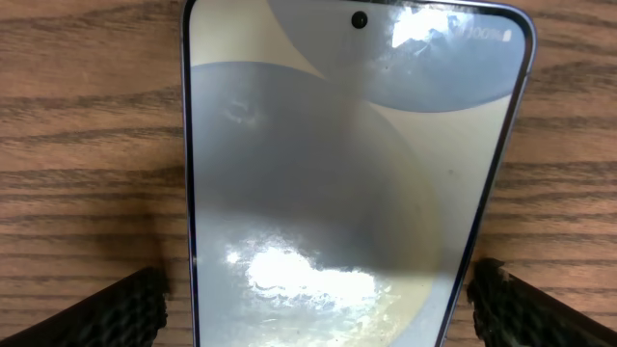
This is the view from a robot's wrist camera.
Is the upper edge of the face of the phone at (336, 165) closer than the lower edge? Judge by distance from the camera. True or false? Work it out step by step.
Normal (right, down, forward): x=-0.03, y=0.35, z=-0.94
Result: True.

